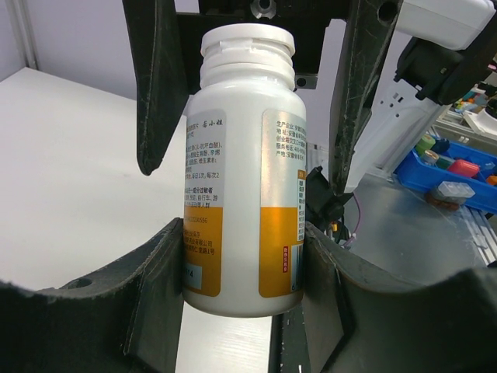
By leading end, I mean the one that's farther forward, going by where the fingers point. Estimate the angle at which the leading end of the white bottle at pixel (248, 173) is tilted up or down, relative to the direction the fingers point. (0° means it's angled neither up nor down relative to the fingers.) Up by 36°.
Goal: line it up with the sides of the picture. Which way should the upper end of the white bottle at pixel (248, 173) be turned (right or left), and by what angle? Turn it left by 1°.
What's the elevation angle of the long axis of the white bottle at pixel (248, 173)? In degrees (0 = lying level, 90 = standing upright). 39°.
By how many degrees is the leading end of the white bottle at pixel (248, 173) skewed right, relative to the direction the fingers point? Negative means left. 1
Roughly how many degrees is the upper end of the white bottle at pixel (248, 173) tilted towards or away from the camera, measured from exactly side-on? Away from the camera by 8°.
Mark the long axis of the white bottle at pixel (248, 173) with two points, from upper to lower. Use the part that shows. (250, 23) and (246, 316)
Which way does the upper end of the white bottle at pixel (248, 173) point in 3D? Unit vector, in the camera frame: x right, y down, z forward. [0.01, -1.00, 0.07]
